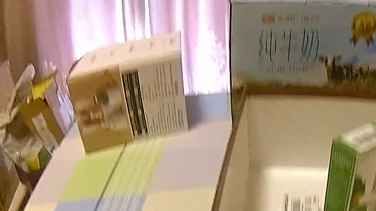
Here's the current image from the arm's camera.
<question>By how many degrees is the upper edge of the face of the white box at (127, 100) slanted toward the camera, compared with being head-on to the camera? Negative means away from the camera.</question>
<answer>24</answer>
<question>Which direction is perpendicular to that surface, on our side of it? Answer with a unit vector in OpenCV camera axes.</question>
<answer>[0.07, 0.43, -0.90]</answer>
